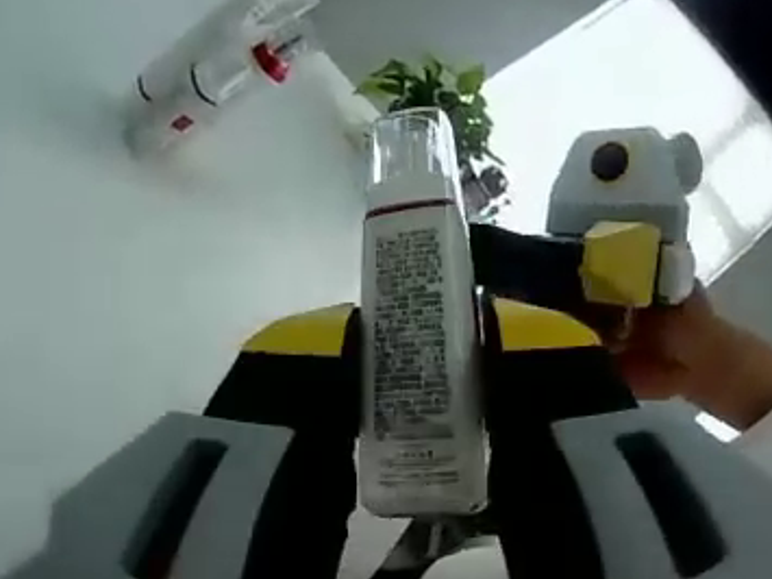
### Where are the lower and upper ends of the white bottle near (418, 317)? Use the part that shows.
(425, 519) and (410, 109)

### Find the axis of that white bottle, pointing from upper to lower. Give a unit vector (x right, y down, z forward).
x=0.00, y=0.95, z=-0.32

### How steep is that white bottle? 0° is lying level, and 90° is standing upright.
21°

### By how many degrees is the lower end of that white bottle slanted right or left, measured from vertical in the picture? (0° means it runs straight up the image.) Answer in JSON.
{"direction": "right", "degrees": 2}

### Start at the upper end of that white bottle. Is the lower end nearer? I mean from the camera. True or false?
True

